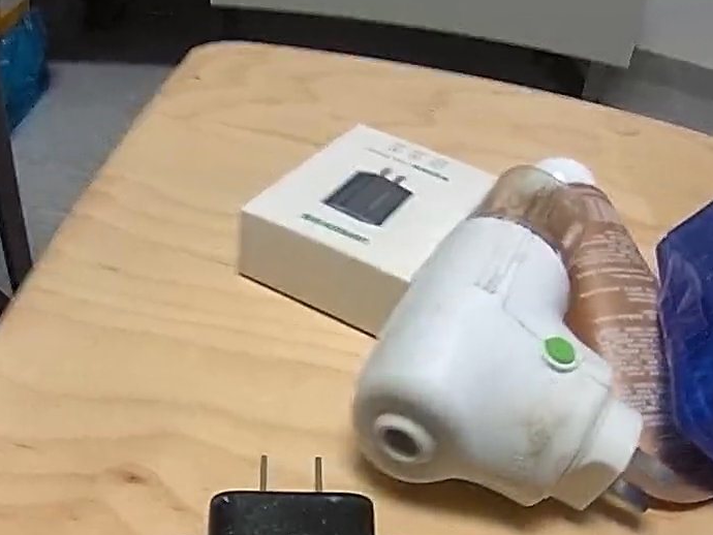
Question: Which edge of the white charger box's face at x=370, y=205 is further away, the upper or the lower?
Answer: the upper edge

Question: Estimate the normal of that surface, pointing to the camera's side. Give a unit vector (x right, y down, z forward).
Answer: (0.14, -0.77, -0.62)

